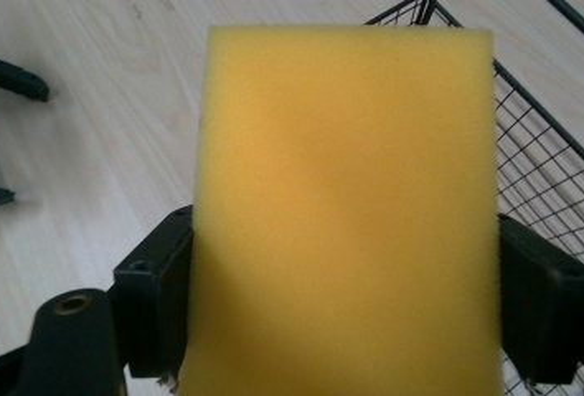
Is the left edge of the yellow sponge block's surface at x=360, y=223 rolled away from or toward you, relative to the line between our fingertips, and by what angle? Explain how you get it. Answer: Normal (right, down, forward): (-0.05, -0.05, -1.00)
Line between the fingertips: (1.00, 0.01, -0.01)
Result: 2° away.
